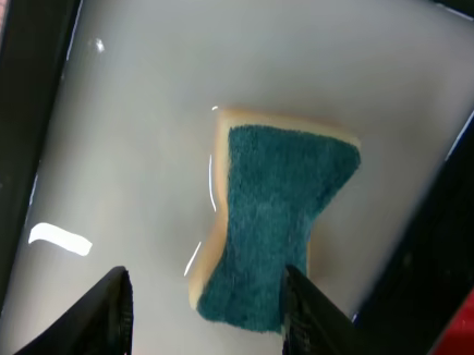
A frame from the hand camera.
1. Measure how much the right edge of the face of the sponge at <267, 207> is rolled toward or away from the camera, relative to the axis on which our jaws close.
1 degree toward the camera
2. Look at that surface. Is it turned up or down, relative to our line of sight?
Down
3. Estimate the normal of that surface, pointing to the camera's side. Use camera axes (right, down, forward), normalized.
[0.06, 0.30, -0.95]
